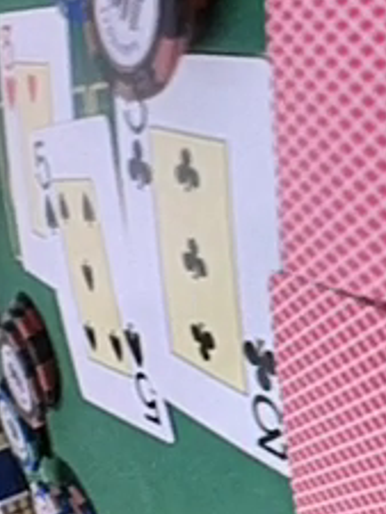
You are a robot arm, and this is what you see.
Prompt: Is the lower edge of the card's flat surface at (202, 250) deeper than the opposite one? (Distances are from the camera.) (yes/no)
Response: yes

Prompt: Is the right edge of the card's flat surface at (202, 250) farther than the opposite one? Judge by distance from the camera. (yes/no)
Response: no

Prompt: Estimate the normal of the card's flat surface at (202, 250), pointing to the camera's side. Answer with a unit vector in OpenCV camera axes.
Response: (-0.84, 0.25, -0.49)

